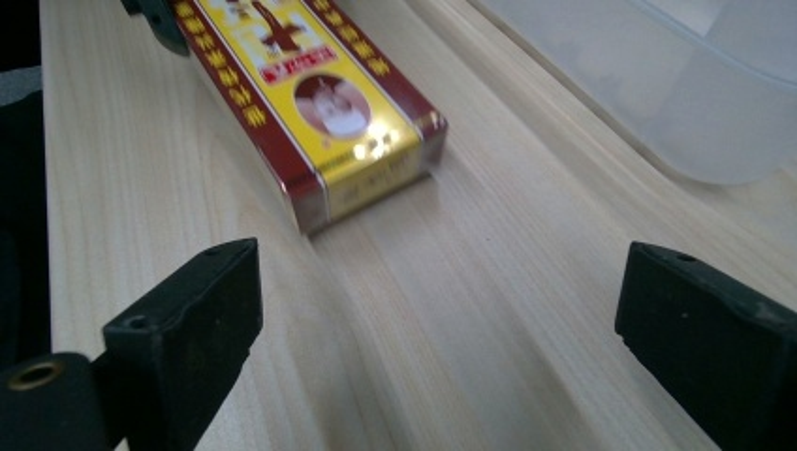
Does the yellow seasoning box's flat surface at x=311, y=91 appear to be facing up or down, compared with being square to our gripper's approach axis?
up
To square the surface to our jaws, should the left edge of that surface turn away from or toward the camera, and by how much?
turn it away from the camera by 4 deg
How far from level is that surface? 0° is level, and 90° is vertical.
9 deg
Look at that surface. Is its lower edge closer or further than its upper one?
closer
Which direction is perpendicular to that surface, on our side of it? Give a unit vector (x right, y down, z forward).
[0.08, -0.45, -0.89]
